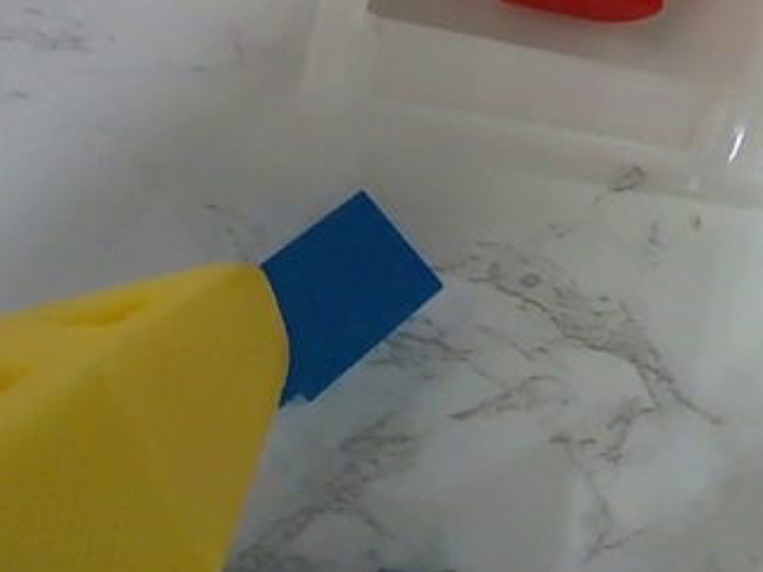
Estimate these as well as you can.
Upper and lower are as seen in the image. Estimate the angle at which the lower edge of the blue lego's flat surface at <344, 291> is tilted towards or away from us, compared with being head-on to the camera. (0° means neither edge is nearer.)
towards us by 7°

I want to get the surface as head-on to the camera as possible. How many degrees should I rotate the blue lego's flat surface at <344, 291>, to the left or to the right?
turn it to the left by 7°

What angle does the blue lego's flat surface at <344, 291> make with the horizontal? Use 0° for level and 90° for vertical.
1°

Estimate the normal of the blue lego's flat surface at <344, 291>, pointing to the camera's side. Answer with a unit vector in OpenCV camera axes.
[0.15, -0.13, -0.98]

